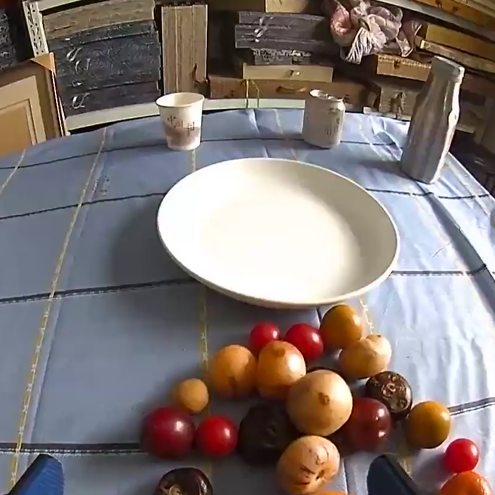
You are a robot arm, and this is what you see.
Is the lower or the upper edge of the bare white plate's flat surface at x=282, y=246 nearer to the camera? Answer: The lower edge
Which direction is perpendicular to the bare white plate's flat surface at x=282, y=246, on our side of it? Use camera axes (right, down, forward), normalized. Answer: [0.06, -0.76, -0.65]
